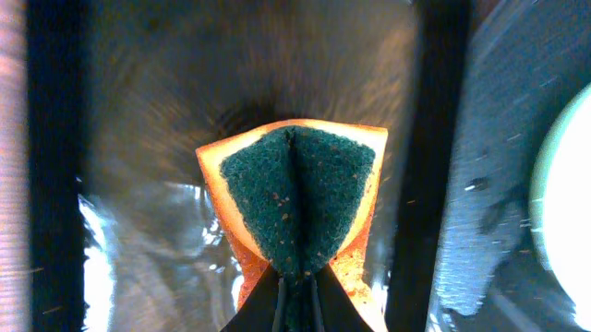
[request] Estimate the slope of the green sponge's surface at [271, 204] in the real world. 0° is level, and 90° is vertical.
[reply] 31°
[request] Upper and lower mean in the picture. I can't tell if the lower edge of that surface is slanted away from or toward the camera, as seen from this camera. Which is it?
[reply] Toward
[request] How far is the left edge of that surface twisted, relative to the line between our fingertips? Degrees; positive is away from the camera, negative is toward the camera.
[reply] 0
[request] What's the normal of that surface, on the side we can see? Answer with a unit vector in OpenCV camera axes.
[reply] (0.00, -0.38, -0.93)
